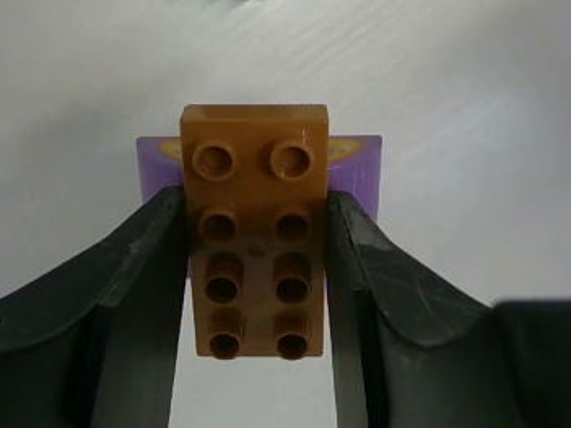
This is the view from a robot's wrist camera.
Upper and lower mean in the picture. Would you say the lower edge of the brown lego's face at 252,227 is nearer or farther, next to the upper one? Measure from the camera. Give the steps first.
Normal (right, down, forward): x=0.01, y=0.46, z=-0.89
Result: farther
